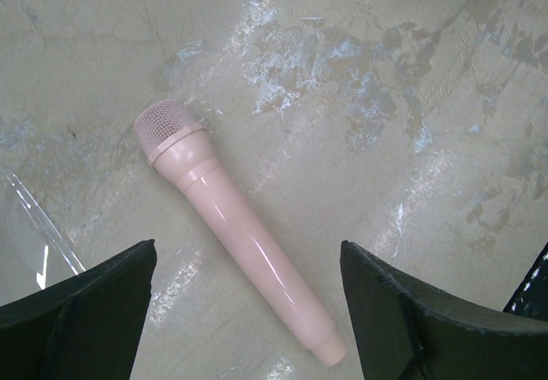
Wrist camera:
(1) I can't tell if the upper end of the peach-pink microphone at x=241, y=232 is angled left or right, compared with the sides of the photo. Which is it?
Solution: Left
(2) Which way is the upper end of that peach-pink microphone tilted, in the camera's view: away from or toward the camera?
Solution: Toward
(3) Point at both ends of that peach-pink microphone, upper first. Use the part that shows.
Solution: x=148, y=107 and x=338, y=361
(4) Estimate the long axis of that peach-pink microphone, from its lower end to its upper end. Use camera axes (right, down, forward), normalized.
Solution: x=-0.59, y=-0.80, z=-0.09
